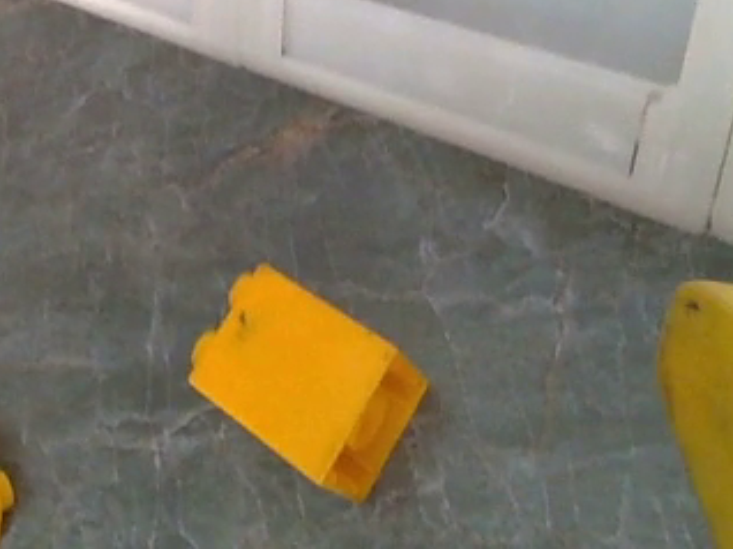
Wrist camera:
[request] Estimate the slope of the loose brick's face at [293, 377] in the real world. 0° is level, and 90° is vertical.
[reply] 1°.
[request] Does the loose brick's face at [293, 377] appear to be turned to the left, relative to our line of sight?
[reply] Yes.
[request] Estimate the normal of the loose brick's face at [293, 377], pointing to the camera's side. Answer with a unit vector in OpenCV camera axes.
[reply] x=-0.26, y=-0.30, z=-0.92
